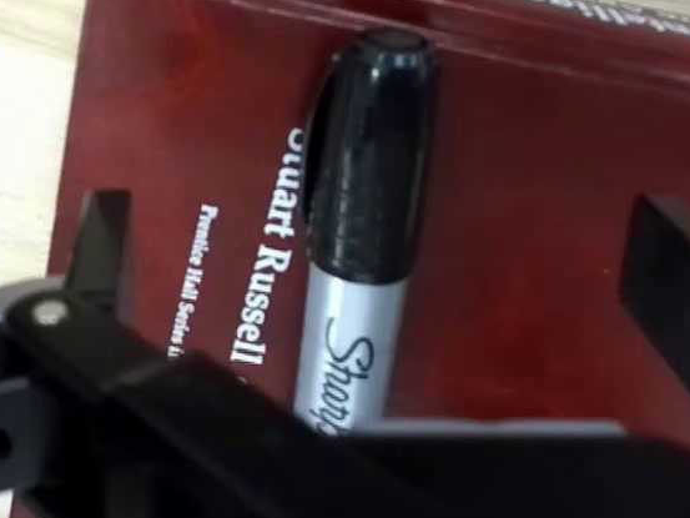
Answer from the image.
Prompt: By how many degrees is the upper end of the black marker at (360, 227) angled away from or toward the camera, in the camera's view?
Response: 26 degrees toward.

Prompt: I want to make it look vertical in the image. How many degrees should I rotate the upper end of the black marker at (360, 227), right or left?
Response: Turn it 5 degrees left.

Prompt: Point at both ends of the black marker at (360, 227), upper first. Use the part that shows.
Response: (377, 28) and (341, 435)

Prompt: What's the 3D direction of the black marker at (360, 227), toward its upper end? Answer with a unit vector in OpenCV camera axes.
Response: (0.08, -0.89, -0.44)

